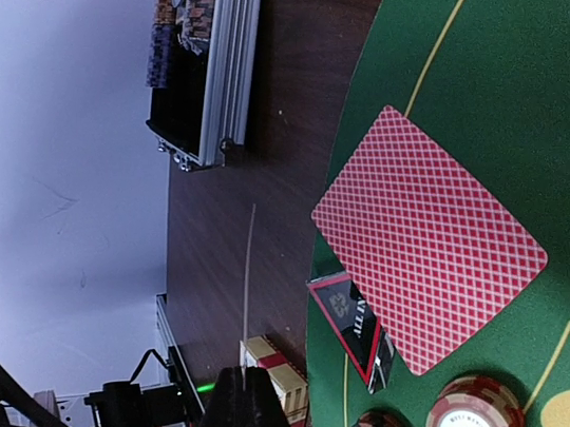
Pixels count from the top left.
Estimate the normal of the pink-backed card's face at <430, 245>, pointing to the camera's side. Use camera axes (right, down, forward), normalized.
[-0.77, -0.10, -0.64]
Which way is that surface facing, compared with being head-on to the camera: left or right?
left
